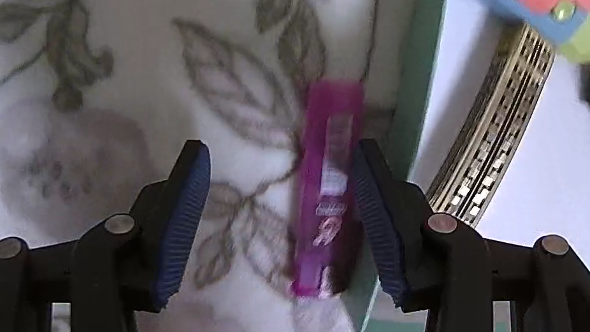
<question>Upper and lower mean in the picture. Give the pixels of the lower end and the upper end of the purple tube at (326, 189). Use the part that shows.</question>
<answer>(318, 297) and (331, 80)</answer>
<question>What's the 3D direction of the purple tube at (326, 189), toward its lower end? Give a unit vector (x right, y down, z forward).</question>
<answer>x=-0.04, y=0.98, z=0.18</answer>
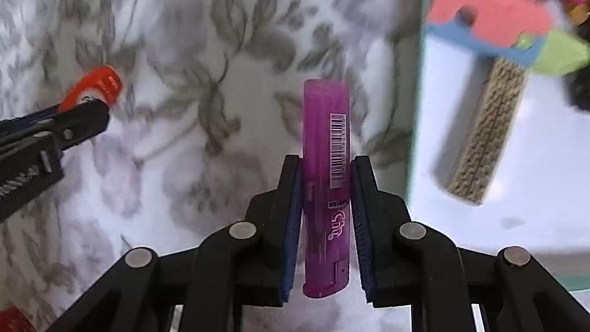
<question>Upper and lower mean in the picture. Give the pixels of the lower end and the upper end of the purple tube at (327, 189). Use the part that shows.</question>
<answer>(328, 297) and (326, 80)</answer>
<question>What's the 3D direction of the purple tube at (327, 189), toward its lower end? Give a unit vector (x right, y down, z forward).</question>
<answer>x=0.00, y=1.00, z=0.04</answer>
